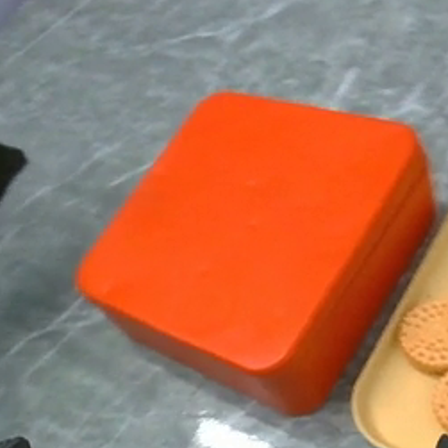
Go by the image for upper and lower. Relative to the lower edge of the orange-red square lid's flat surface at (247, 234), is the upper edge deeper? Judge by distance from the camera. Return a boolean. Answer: true
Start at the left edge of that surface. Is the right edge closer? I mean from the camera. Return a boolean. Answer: true
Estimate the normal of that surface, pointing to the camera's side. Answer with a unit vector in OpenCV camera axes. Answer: x=-0.41, y=-0.59, z=-0.70
